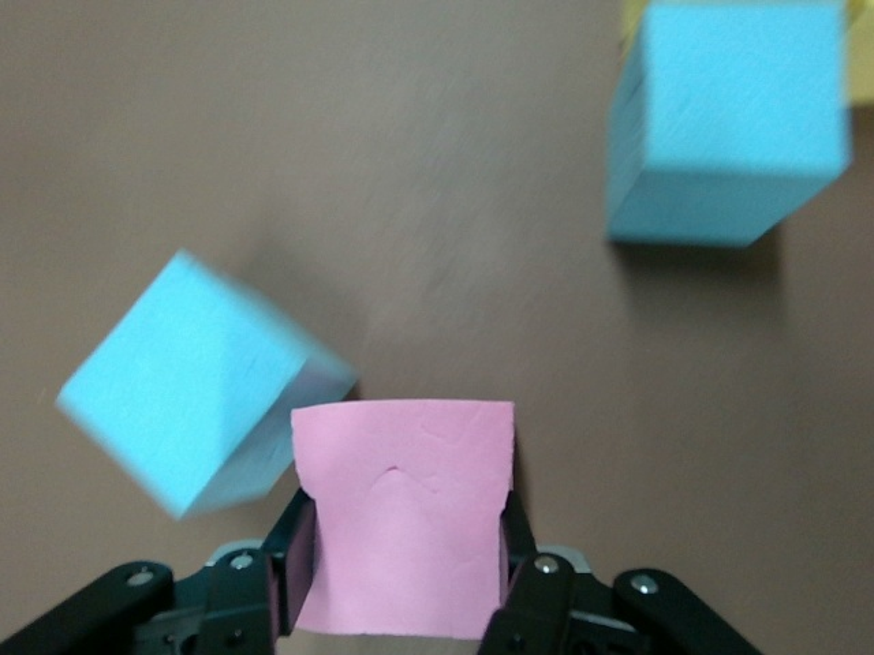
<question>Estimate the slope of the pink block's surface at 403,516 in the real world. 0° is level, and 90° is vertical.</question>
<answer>1 degree</answer>
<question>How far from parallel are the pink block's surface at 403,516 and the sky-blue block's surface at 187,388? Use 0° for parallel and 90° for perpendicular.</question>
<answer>2 degrees</answer>
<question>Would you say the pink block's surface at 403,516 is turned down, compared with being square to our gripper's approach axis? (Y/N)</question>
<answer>N</answer>
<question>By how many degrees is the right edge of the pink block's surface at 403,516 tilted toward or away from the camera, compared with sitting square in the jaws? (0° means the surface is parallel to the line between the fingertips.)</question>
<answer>toward the camera by 6 degrees</answer>
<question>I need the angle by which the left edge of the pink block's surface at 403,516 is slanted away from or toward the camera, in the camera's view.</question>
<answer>away from the camera by 10 degrees</answer>
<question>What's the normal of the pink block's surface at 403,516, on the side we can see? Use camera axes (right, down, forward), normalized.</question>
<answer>[-0.12, -0.18, -0.98]</answer>
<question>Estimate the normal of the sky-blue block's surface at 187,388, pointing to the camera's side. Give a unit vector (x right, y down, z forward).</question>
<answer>[-0.10, -0.20, -0.98]</answer>
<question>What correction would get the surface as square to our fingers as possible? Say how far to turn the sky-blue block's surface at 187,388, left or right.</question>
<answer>turn it right by 5 degrees</answer>
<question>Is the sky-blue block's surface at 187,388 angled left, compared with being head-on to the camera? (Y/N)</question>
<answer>Y</answer>
